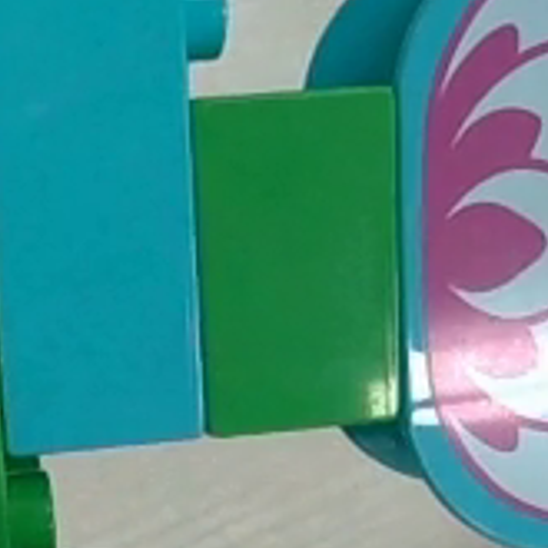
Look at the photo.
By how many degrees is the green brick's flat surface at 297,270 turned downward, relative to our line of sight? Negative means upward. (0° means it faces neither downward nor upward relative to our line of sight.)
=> 7
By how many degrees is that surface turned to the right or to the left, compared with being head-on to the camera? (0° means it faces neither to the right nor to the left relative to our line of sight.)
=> 15 degrees to the right
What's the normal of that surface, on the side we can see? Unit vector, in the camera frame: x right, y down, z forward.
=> (0.24, 0.12, -0.96)
